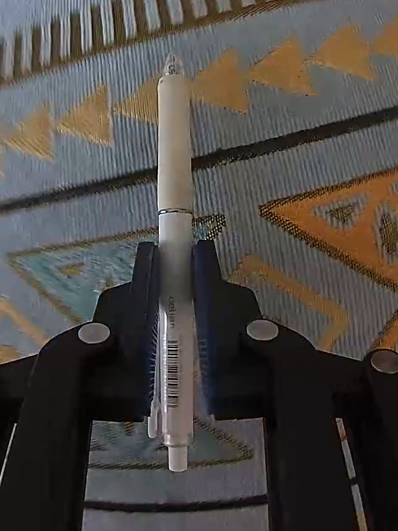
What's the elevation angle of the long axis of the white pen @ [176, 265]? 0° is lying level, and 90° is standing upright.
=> 0 degrees.
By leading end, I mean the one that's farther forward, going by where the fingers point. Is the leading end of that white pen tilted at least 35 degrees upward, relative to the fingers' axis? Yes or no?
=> Yes.
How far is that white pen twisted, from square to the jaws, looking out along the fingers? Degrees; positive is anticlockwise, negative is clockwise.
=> 0
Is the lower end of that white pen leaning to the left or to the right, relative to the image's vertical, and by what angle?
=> 0 degrees.
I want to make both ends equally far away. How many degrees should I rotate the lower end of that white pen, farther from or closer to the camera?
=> Turn it 3 degrees farther from the camera.
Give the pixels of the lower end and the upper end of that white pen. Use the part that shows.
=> [176, 471] and [174, 55]
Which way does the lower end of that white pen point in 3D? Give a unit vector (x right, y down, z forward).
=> x=0.02, y=1.00, z=-0.03
